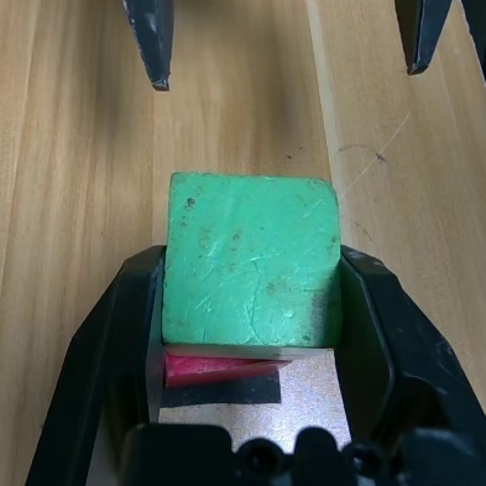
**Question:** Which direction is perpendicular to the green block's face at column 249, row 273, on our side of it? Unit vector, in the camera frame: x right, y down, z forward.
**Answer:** (0.08, -0.28, -0.96)

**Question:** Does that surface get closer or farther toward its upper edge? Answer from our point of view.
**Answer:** Farther

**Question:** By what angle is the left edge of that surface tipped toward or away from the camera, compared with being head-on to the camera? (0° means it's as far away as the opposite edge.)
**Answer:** 5 degrees toward

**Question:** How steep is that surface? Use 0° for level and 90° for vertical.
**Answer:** 7 degrees

